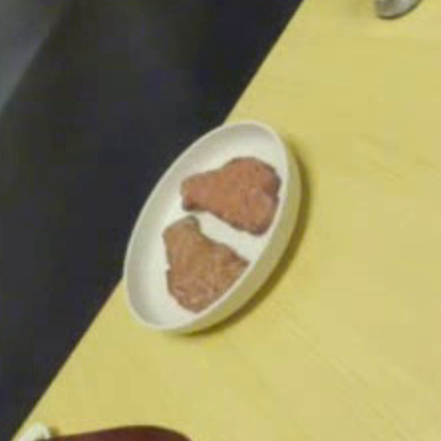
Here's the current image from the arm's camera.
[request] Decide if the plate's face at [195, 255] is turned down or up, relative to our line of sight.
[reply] up
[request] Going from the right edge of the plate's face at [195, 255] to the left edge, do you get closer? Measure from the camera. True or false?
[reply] false
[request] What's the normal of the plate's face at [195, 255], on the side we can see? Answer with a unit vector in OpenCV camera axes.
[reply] (-0.71, -0.39, -0.58)
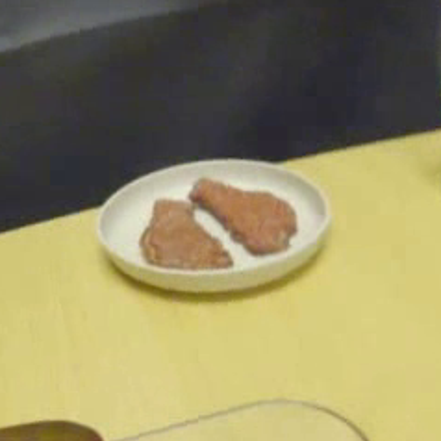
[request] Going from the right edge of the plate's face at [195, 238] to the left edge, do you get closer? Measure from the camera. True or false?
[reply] false
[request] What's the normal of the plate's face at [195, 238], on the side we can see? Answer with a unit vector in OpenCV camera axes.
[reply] (-0.13, -0.82, -0.55)
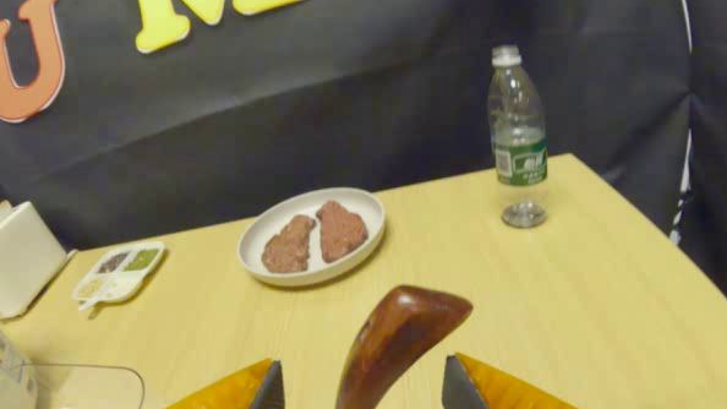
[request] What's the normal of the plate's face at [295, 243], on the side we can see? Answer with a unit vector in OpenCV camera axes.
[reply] (-0.29, -0.80, -0.52)
